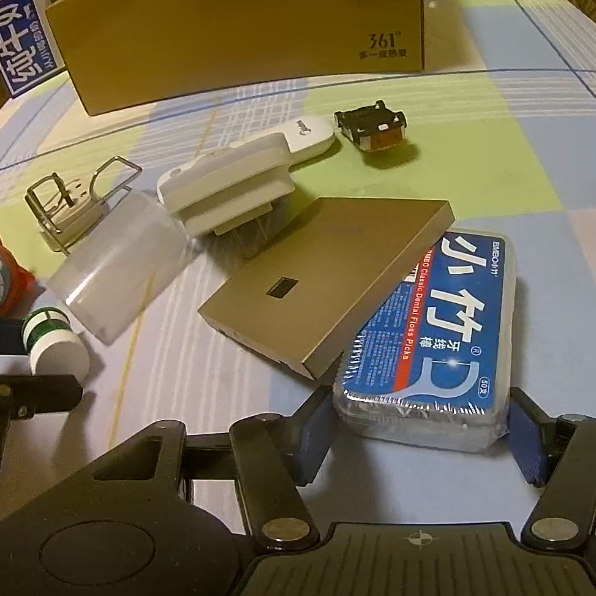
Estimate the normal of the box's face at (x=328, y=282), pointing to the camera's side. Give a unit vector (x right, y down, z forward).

x=-0.48, y=-0.69, z=-0.54

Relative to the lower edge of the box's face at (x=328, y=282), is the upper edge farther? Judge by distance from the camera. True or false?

true

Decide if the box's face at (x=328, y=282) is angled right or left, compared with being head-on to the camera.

left

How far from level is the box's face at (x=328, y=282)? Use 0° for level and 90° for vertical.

20°

